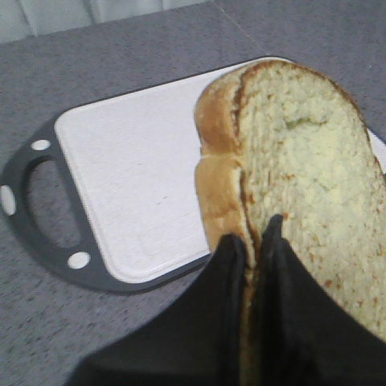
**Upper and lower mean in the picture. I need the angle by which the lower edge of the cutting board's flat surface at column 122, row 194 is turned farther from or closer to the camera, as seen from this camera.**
closer to the camera by 40°

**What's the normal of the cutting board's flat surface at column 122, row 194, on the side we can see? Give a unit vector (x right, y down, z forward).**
[-0.07, -0.63, -0.77]

